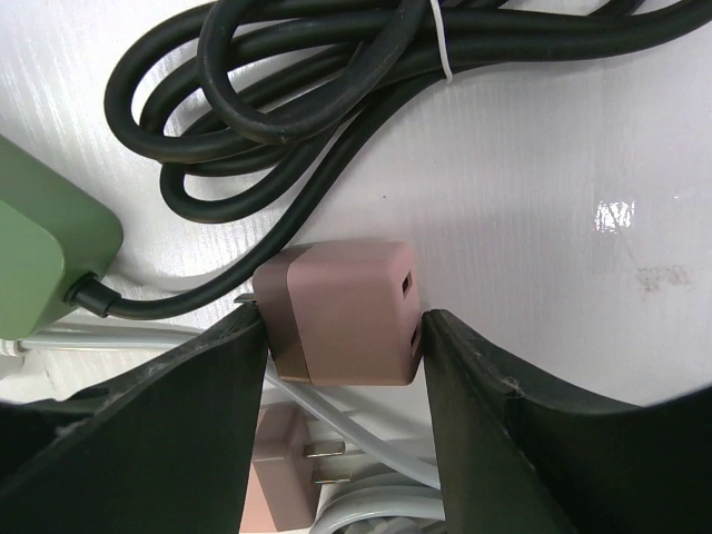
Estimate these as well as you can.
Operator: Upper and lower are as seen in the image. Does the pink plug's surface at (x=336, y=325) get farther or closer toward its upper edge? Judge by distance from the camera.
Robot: Closer.
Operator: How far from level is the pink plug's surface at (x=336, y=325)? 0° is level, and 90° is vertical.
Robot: 13 deg.
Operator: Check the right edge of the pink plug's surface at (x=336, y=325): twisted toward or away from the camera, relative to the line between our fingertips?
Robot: Toward.
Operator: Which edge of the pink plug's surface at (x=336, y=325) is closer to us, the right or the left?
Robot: The right edge.
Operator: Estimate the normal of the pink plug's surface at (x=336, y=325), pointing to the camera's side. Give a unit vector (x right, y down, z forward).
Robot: [-0.28, 0.33, -0.90]
